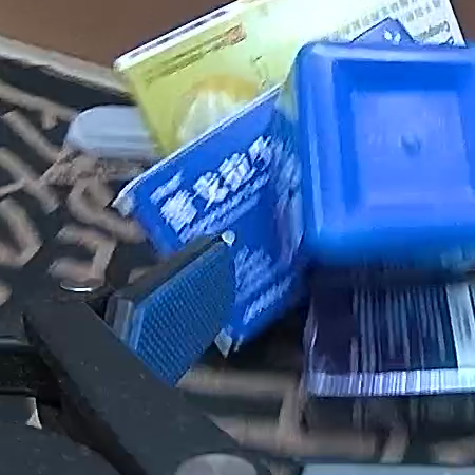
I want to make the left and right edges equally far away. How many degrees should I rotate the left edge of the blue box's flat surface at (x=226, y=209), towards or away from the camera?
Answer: turn it 6° away from the camera
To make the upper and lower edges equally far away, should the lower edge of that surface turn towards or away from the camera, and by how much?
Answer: turn it 14° away from the camera
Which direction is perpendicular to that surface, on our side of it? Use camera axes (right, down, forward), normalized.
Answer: (0.12, -0.21, -0.97)
